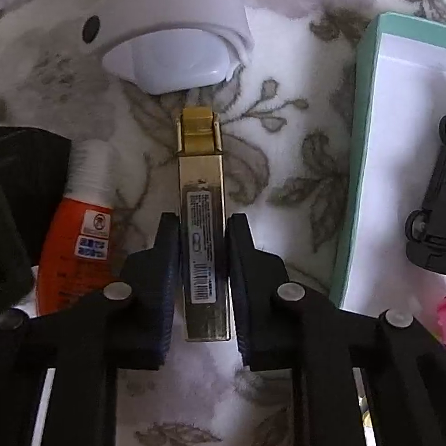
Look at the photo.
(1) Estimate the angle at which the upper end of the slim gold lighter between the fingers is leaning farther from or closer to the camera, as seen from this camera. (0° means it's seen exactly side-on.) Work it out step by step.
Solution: Ends: upper x=199, y=106; lower x=206, y=341
Axis, lower to upper (right, down, forward): x=-0.03, y=-1.00, z=-0.09
Result: Closer to the camera by 6 degrees.
